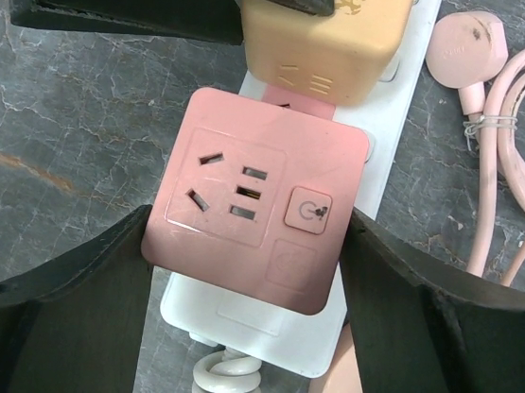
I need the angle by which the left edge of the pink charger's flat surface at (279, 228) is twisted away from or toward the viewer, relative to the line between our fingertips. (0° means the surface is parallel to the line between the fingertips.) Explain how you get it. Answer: Normal (right, down, forward): x=-0.04, y=-0.06, z=-1.00
Line between the fingertips: x=1.00, y=0.00, z=0.03
Result: away by 4 deg
